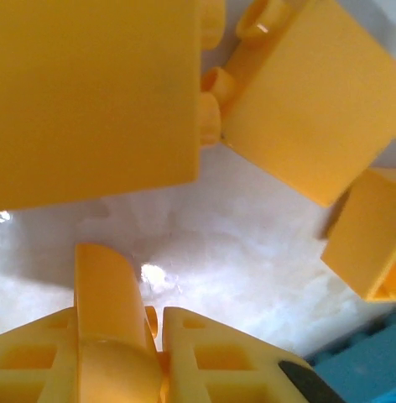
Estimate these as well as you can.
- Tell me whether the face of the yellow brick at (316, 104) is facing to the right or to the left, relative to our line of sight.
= To the right
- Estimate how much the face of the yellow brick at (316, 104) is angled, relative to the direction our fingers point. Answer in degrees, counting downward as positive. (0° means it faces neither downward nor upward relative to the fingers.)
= 4
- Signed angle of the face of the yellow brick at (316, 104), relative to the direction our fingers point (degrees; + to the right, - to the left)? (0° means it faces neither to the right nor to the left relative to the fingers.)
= 8
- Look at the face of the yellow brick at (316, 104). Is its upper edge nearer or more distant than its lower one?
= Nearer
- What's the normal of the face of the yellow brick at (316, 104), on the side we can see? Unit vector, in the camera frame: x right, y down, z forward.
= (0.32, 0.49, -0.81)
